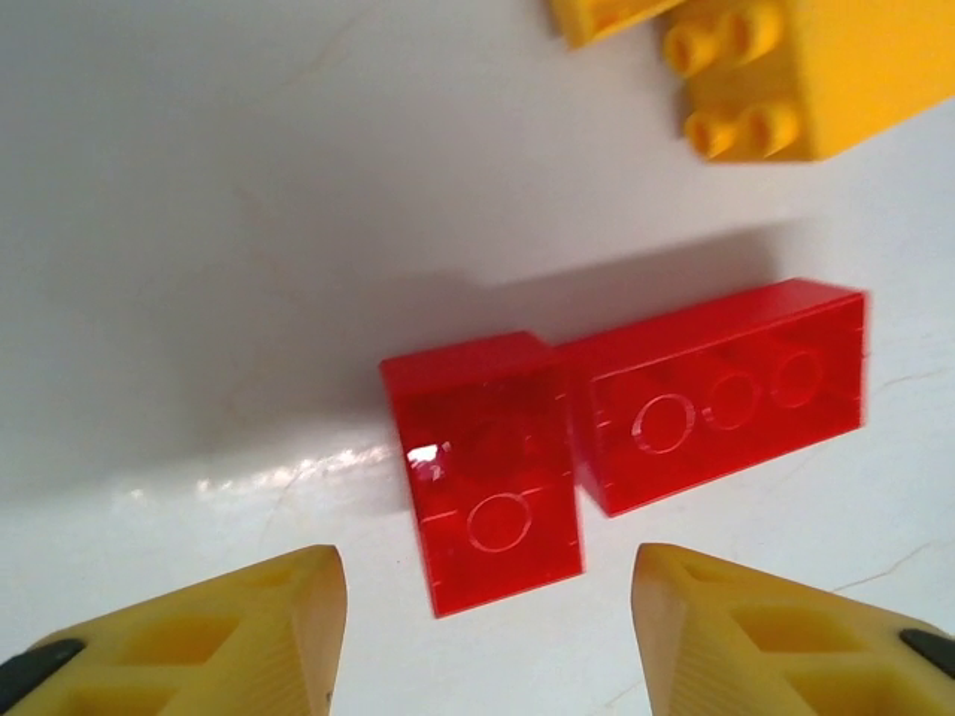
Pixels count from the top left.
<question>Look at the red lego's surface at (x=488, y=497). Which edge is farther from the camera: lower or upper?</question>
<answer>the lower edge</answer>
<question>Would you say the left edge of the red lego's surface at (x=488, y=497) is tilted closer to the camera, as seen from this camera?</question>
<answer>yes</answer>
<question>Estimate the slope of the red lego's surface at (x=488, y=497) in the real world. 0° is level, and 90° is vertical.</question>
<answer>4 deg</answer>
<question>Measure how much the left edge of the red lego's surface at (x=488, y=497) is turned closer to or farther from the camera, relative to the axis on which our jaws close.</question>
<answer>closer to the camera by 13 deg</answer>
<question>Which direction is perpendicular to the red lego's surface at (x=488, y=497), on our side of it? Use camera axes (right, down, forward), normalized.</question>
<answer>[0.21, 0.26, -0.94]</answer>
